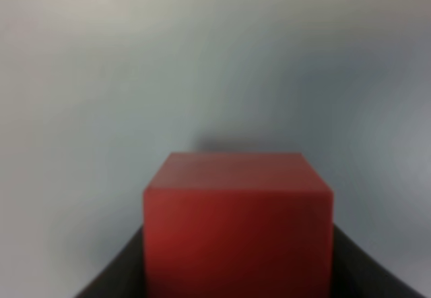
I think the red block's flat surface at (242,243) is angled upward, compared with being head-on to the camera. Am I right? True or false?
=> false
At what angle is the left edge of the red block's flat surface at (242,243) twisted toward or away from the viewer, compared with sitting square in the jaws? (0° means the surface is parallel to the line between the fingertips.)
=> 1° away
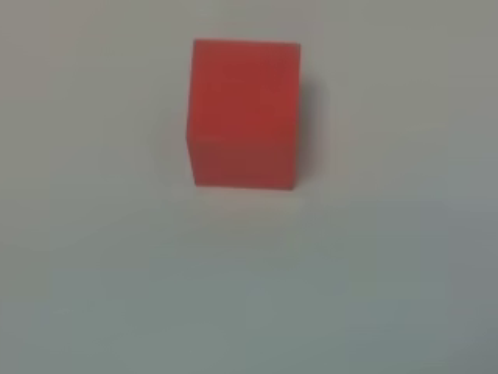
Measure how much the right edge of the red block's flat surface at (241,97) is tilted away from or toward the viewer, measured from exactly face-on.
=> 3° toward
